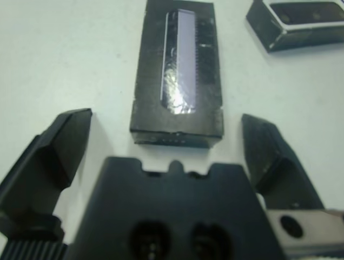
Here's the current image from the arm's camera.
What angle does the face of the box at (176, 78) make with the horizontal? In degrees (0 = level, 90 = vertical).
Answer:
1°
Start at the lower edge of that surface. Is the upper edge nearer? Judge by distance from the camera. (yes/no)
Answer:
no
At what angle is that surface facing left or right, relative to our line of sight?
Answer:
right by 8°
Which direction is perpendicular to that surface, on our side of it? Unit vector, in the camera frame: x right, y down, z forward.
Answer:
(0.09, -0.31, -0.94)
